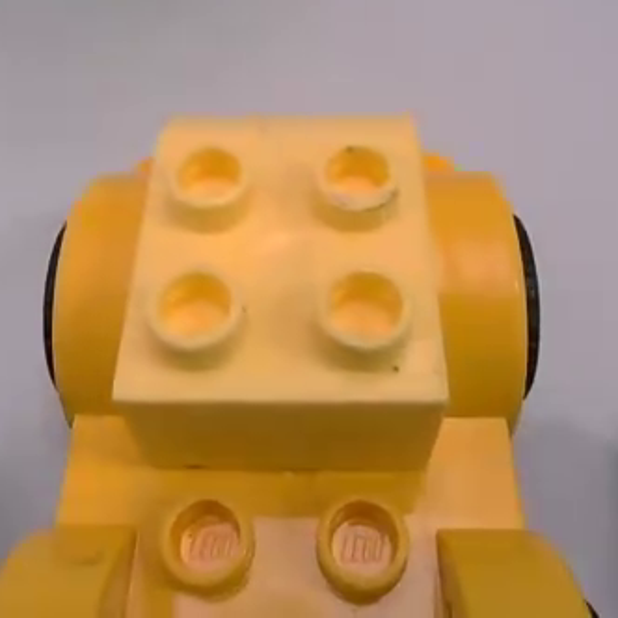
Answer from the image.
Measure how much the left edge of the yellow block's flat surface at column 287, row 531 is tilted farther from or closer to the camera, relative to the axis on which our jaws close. Farther from the camera by 1 deg
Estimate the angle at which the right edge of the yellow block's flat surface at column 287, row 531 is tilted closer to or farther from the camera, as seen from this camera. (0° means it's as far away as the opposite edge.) Closer to the camera by 1 deg
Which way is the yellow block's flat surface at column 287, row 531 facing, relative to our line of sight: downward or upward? Upward
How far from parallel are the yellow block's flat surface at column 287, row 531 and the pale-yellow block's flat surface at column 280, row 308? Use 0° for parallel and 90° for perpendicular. 6 deg
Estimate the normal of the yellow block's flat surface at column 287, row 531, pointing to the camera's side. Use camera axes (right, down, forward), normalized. x=0.00, y=-0.54, z=-0.84
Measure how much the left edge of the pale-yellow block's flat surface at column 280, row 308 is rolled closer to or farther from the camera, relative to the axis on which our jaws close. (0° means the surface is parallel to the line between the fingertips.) Farther from the camera by 1 deg
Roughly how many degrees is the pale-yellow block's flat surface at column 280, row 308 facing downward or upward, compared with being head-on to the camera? Upward by 26 deg
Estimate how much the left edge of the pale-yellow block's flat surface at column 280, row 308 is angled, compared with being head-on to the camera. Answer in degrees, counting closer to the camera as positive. -2
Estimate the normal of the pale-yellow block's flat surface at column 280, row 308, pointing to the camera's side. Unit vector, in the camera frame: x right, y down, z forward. x=0.00, y=-0.44, z=-0.90
